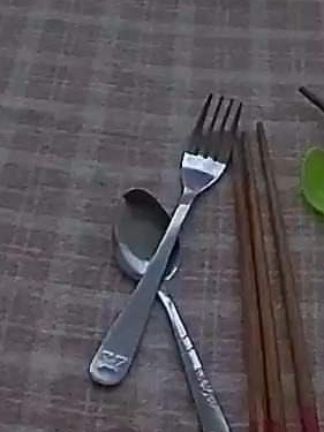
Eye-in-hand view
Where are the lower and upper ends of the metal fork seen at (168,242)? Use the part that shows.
(100,383) and (230,97)
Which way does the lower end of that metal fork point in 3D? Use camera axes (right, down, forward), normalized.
(-0.35, 0.80, -0.48)
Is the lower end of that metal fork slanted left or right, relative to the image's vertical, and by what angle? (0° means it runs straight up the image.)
25° left
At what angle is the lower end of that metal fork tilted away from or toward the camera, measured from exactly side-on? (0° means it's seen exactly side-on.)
28° toward the camera
